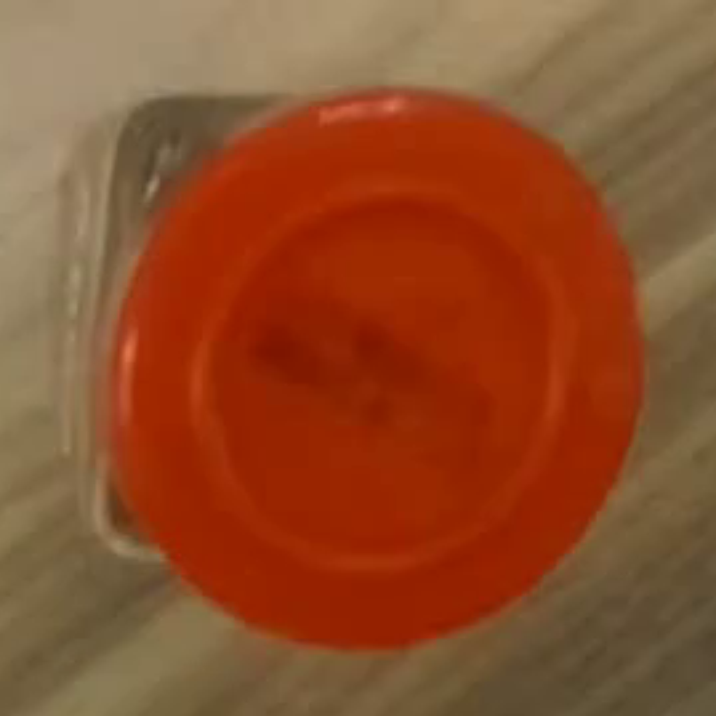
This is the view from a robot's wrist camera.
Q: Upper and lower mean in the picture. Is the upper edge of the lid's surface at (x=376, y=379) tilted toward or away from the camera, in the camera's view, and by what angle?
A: 6 deg toward the camera.
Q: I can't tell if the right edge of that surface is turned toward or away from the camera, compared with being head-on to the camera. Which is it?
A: Away from the camera.
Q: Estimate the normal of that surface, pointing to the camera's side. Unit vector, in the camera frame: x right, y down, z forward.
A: [0.17, 0.10, -0.98]
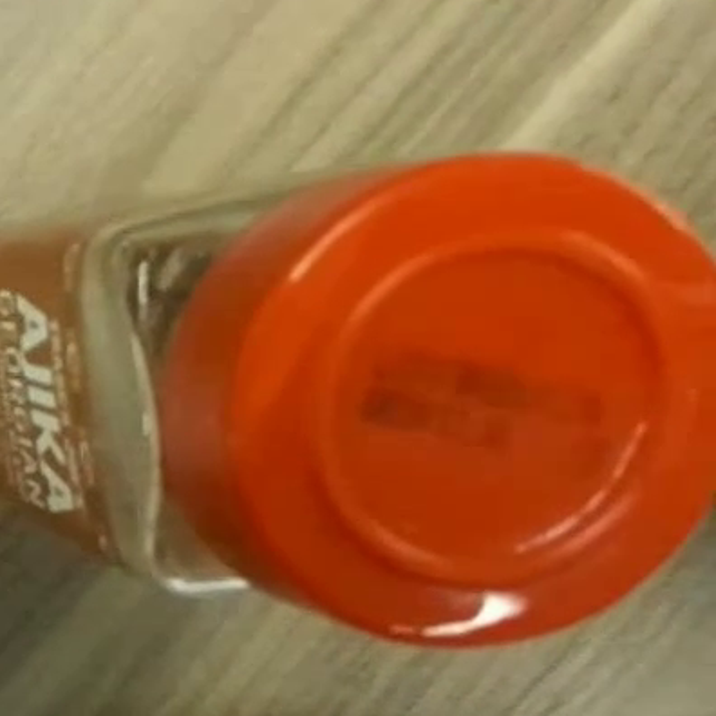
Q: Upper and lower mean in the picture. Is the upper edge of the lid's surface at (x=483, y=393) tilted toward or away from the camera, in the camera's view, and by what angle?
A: 8 deg toward the camera.
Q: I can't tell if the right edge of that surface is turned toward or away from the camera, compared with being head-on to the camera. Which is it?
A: Away from the camera.
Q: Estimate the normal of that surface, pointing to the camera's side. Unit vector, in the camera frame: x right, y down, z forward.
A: [0.45, 0.09, -0.89]
